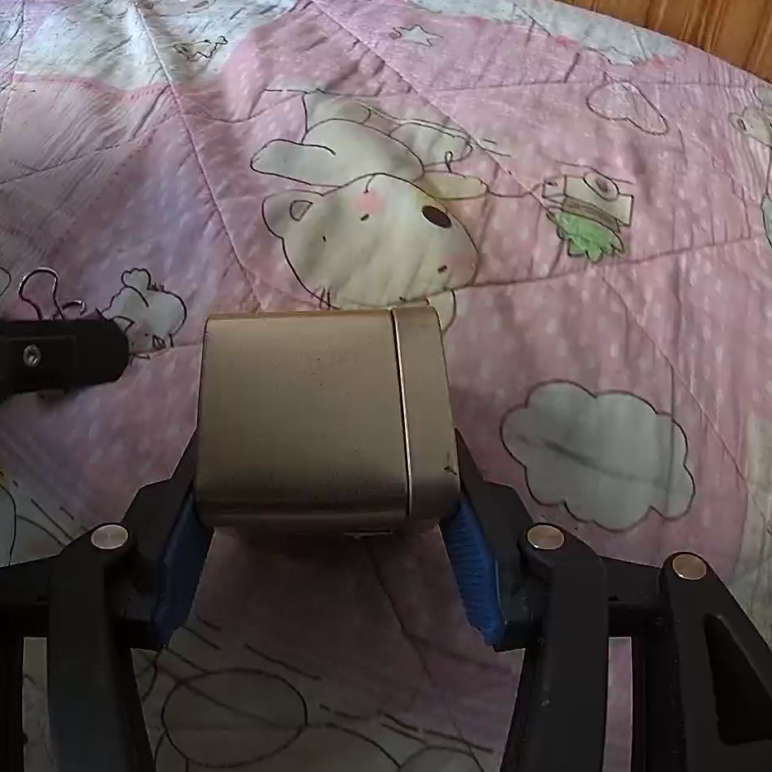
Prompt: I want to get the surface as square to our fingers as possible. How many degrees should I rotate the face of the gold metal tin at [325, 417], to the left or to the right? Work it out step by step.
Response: Normal (right, down, forward): (0.06, -0.34, -0.94)
Fingers: (-0.11, -0.40, 0.91)
Result: Turn it 4 deg to the right.

